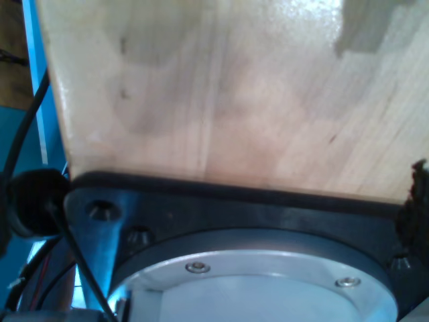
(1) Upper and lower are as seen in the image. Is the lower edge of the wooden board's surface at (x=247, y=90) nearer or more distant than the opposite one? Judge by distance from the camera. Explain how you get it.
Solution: Normal (right, down, forward): [-0.02, 0.71, -0.70]
Result: More distant
